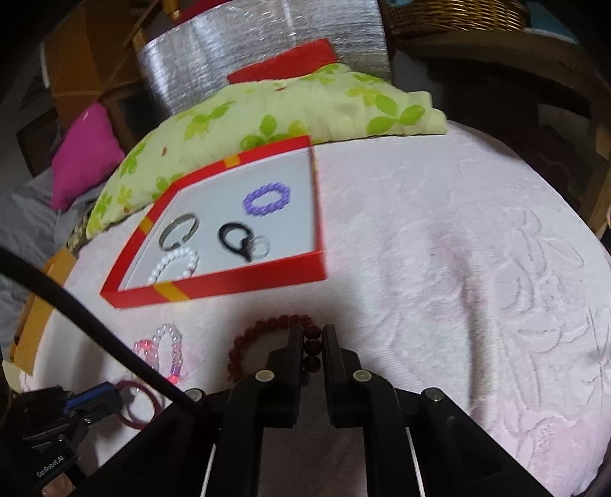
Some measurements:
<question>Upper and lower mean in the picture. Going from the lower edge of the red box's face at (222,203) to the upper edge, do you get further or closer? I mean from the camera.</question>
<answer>Further</answer>
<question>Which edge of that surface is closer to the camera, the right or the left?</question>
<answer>Right</answer>
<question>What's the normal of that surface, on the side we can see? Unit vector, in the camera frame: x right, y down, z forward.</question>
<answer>(-0.23, -0.69, -0.69)</answer>
